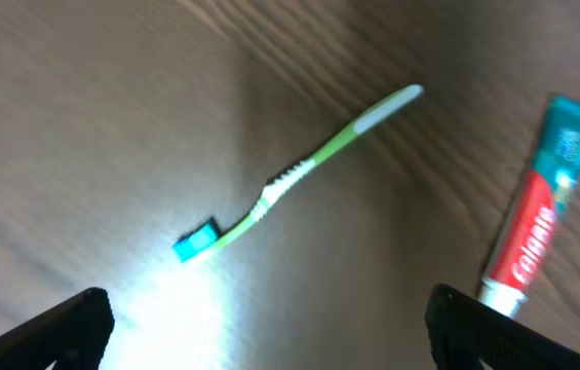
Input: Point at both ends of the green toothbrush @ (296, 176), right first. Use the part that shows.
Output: (416, 80) and (184, 265)
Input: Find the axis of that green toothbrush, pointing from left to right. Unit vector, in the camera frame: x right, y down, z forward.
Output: [0.78, -0.62, -0.01]
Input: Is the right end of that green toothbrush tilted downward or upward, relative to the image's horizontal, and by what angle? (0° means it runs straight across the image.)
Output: Up by 39°.
